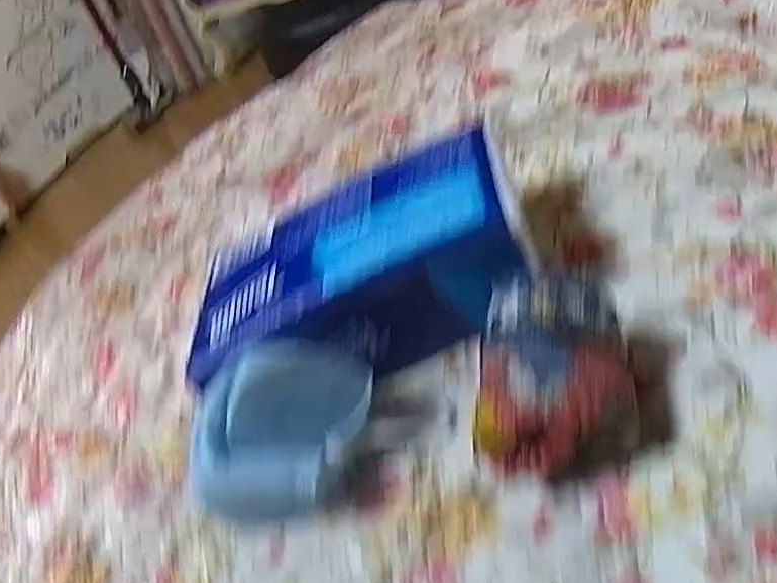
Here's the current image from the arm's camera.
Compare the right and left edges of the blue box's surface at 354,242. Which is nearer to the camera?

the right edge

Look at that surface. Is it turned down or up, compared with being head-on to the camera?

up

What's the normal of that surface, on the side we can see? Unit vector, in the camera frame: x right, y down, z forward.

(-0.46, -0.68, -0.57)

